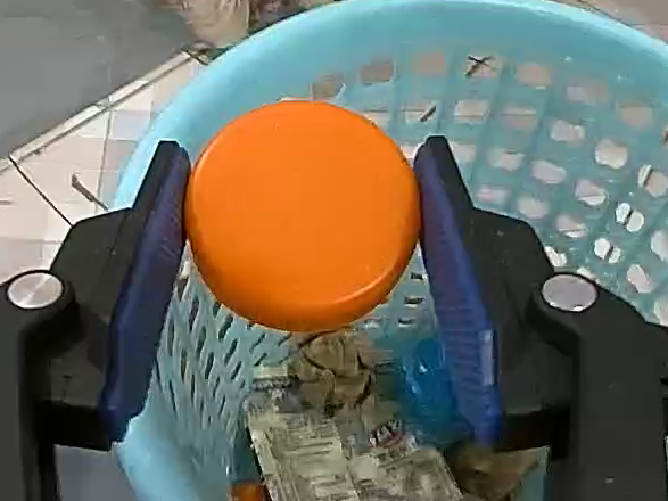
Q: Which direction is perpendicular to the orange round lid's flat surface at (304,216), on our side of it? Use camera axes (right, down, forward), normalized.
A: (0.09, -0.26, -0.96)
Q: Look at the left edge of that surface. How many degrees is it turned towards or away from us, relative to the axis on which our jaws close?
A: 2° towards us
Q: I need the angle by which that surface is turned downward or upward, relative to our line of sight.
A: 18° upward
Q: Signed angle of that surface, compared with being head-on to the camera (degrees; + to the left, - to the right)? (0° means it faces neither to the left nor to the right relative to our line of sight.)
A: -3
